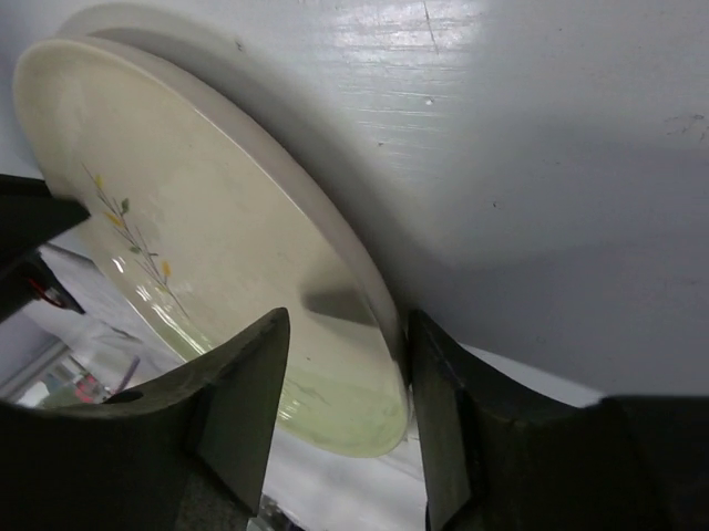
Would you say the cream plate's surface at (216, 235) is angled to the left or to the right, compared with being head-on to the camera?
Left

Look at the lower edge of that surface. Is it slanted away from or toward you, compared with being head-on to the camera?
Away

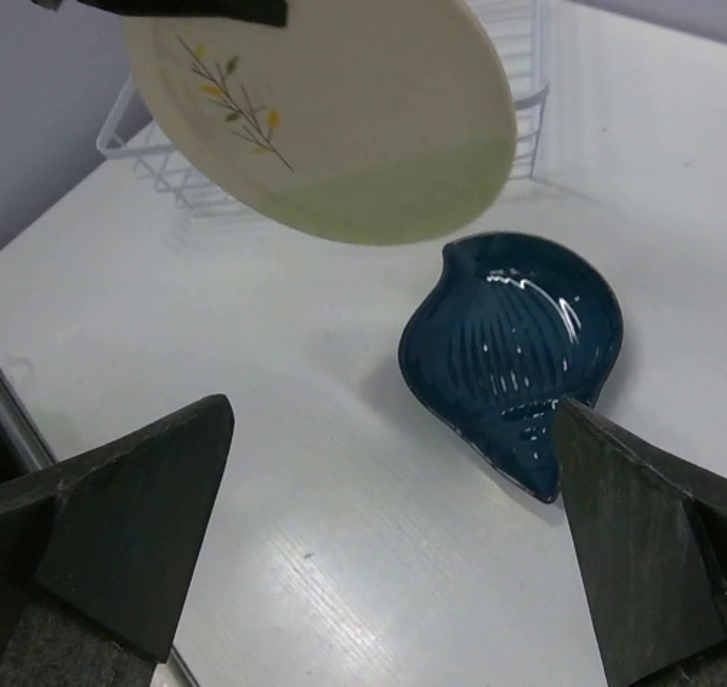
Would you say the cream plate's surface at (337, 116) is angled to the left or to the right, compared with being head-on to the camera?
Left

